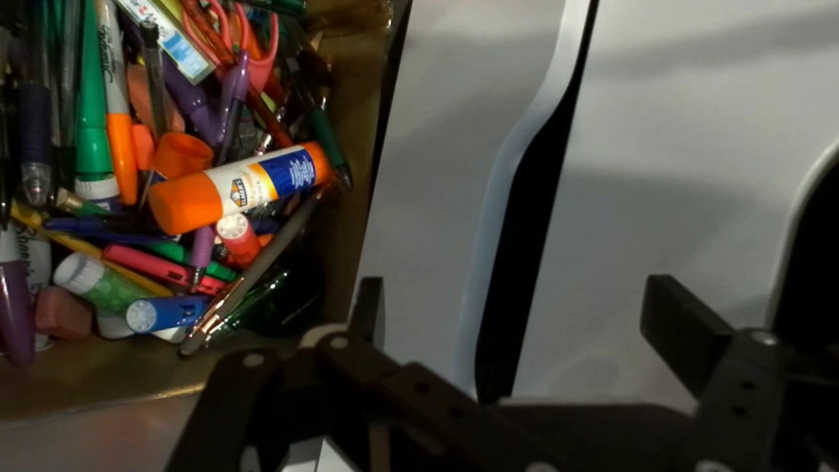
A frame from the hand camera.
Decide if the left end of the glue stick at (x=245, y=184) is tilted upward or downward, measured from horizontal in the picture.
Downward

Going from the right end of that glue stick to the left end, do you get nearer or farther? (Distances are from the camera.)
Nearer

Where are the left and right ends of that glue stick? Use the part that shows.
(x=153, y=215) and (x=328, y=157)

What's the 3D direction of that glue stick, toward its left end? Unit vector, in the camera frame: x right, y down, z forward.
(-0.67, 0.37, -0.64)

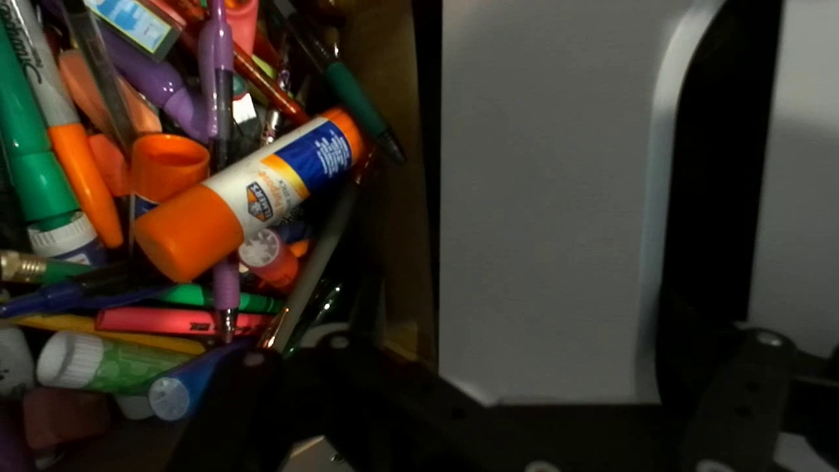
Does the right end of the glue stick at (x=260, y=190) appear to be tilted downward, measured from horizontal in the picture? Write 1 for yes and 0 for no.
0

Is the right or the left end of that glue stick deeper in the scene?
The right end

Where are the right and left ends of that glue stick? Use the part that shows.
(x=359, y=128) and (x=149, y=259)

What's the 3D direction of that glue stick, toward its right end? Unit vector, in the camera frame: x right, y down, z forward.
(0.60, -0.55, 0.58)

